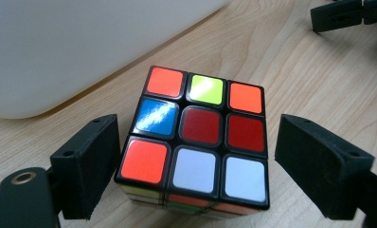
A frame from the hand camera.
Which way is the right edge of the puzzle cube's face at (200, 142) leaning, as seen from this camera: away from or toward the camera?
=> Away from the camera
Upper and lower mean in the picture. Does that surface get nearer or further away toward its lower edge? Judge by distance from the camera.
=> Nearer
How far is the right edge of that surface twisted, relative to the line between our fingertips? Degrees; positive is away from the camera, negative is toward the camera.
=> 5
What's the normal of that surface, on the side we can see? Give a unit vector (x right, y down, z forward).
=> x=0.13, y=-0.49, z=-0.86
